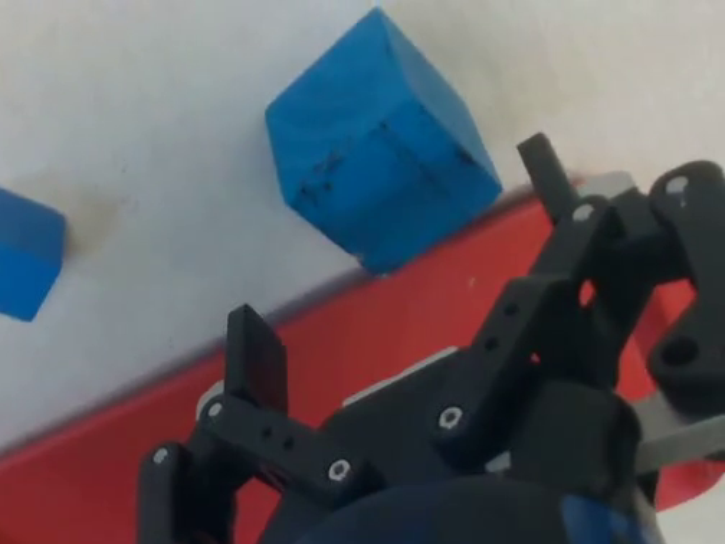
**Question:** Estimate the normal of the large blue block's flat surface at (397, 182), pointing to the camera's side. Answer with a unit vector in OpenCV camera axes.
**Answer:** [0.12, 0.74, -0.66]

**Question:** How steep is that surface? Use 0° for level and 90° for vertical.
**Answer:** 7 deg.

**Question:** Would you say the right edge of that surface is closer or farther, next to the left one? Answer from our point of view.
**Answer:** Farther.

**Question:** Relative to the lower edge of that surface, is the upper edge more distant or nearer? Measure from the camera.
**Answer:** Nearer.

